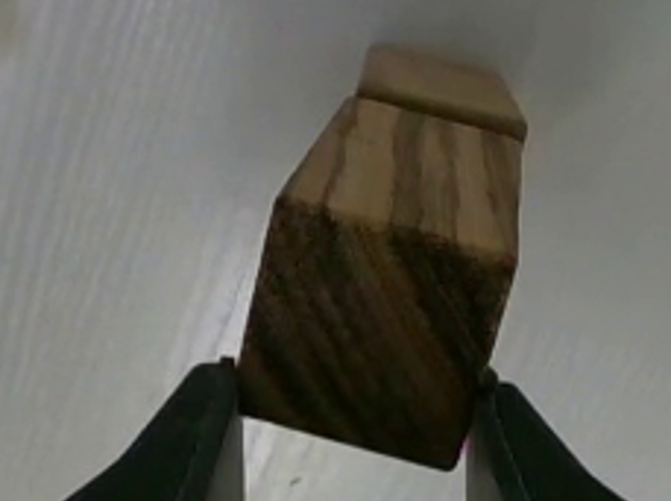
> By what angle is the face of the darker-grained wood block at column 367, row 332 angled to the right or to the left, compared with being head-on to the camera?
8° to the left
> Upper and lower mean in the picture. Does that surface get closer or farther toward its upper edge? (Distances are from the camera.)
Closer
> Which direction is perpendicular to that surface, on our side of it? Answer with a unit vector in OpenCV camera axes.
x=-0.15, y=0.31, z=-0.94
